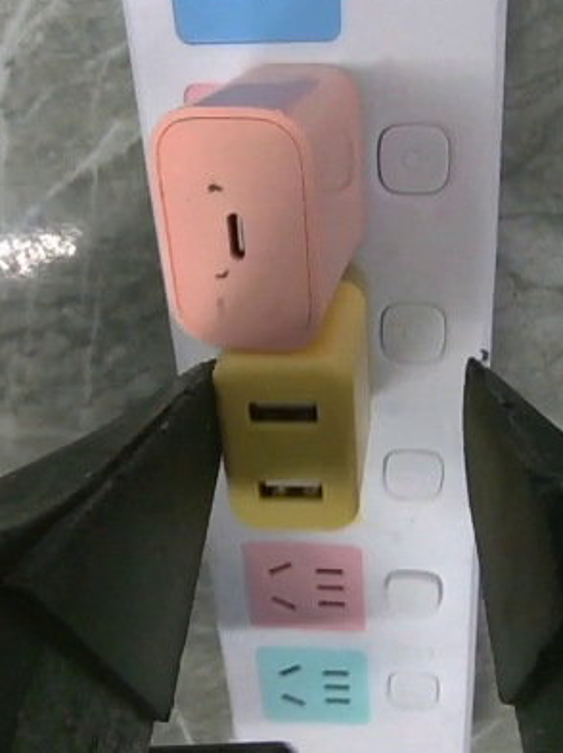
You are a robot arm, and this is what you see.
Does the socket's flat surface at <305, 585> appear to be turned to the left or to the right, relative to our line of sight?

left

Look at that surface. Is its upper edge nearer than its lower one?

yes

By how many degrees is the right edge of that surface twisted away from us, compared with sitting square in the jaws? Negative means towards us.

-5

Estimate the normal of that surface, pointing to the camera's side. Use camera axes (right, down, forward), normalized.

[-0.19, 0.52, -0.83]

